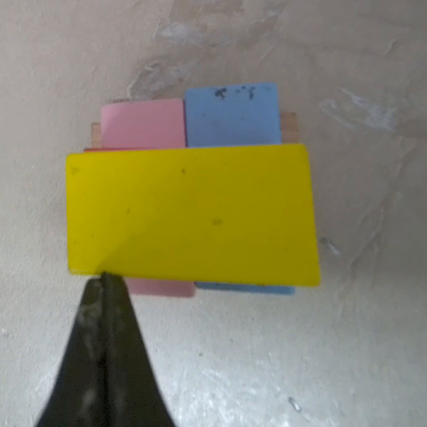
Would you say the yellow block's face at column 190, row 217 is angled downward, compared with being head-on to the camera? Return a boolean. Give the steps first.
Normal (right, down, forward): [0.02, 0.14, -0.99]
Result: True
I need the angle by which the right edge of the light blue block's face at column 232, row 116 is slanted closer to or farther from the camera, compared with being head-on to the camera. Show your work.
Normal (right, down, forward): [-0.01, 0.13, -0.99]
Result: 3 deg farther
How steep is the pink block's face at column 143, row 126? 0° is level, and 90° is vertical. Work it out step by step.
Normal (right, down, forward): [0.00, 0.09, -1.00]
Up: [-0.01, 0.15, -0.99]
Result: 4 deg
